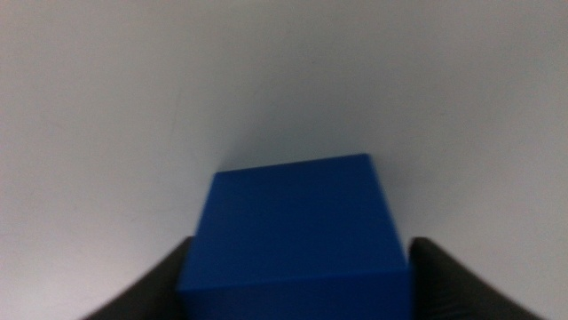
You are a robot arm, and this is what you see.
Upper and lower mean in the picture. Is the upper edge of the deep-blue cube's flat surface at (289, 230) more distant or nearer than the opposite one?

More distant

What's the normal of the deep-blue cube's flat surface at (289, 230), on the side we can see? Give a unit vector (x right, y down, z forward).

(-0.11, -0.87, -0.48)

